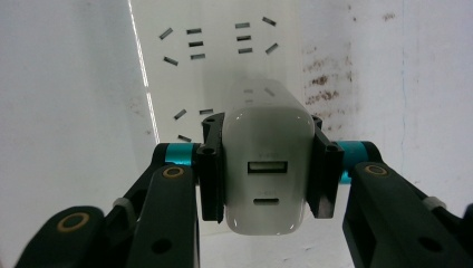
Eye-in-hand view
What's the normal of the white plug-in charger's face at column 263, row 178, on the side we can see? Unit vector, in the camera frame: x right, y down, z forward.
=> x=0.02, y=0.33, z=-0.94
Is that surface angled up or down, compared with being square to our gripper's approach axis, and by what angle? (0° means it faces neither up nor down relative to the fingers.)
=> 1 degree down
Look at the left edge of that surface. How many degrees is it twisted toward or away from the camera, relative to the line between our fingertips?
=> 1 degree toward the camera
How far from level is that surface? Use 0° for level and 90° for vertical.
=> 8 degrees
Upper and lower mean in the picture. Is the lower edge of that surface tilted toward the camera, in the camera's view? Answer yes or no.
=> no
